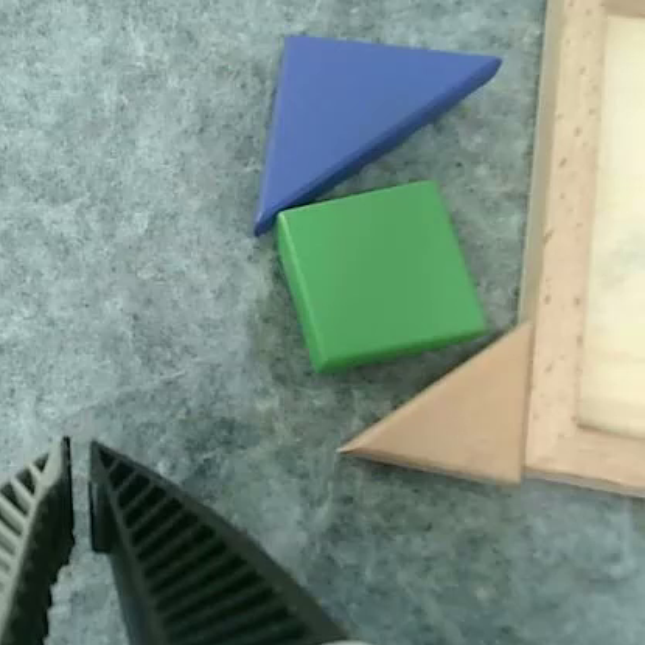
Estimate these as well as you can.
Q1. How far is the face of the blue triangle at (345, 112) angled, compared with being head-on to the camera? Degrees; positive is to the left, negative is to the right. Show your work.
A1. Normal (right, down, forward): x=0.14, y=-0.28, z=-0.95
Result: -10

